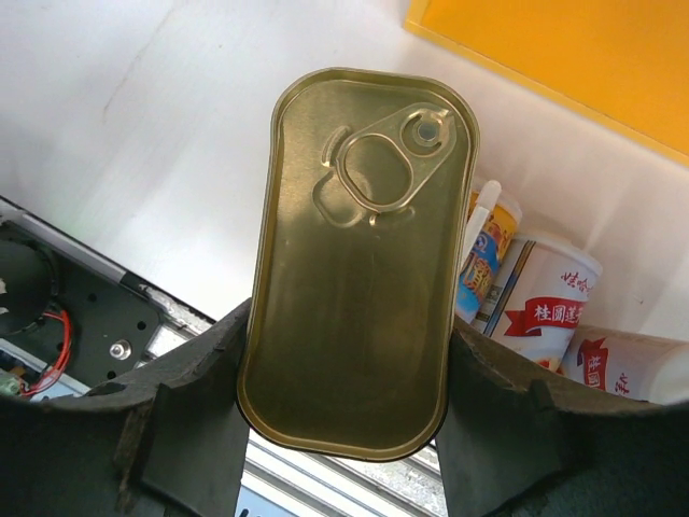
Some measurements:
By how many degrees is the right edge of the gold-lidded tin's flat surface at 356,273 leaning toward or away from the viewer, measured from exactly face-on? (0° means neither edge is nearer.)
0 deg
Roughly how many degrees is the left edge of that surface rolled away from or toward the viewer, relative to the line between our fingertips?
2 deg away from the viewer
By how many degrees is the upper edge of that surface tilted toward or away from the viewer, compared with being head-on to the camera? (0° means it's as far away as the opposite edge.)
4 deg away from the viewer
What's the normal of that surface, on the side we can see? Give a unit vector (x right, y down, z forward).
x=-0.03, y=-0.10, z=-0.99
